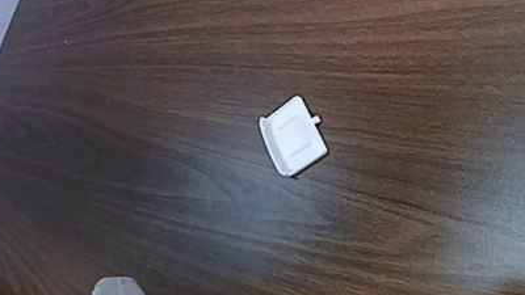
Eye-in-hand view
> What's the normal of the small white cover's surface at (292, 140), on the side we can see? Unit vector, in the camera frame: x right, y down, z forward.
x=-0.53, y=-0.27, z=-0.80
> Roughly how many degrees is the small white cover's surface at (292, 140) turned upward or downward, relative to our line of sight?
up by 18 deg
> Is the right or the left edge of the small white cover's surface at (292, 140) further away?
left
